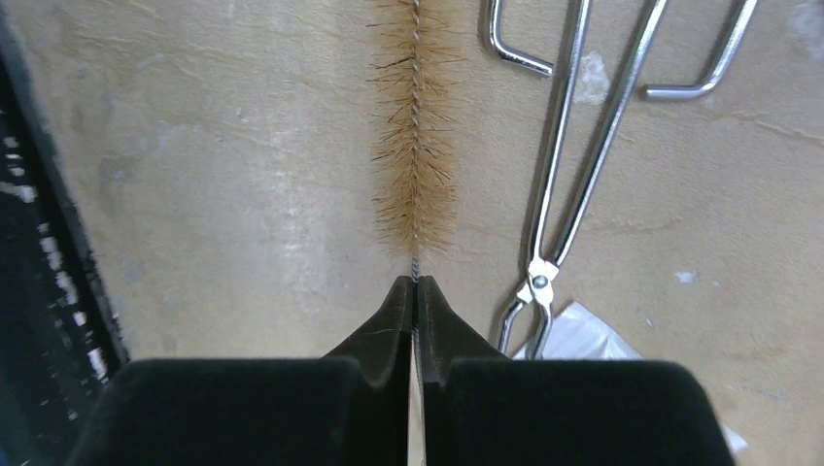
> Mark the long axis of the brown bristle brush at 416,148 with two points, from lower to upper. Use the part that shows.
416,280 and 415,0
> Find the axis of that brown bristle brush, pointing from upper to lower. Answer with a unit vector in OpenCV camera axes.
[0.01, 0.93, 0.36]
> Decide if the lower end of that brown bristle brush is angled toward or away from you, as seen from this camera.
Away.
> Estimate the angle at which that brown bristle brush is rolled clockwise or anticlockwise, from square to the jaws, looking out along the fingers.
0 degrees.
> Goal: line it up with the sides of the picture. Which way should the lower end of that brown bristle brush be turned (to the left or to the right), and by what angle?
0 degrees.
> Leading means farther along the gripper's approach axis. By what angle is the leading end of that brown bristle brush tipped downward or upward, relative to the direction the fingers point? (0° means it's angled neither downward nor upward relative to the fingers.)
Up by 61 degrees.
